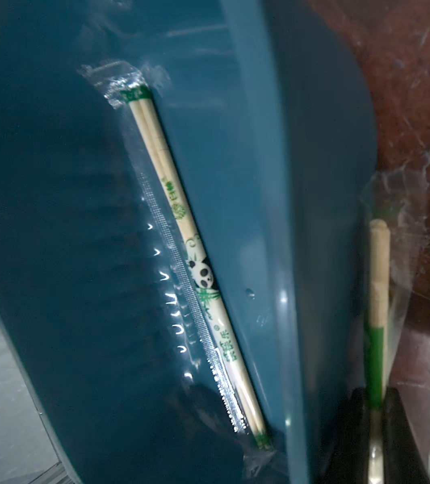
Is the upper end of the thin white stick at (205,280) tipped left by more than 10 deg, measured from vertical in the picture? yes
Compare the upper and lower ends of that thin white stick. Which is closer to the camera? upper
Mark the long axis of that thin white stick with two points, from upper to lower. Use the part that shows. (141,98) and (265,446)
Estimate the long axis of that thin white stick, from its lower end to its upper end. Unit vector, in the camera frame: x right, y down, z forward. (-0.29, -0.95, -0.11)
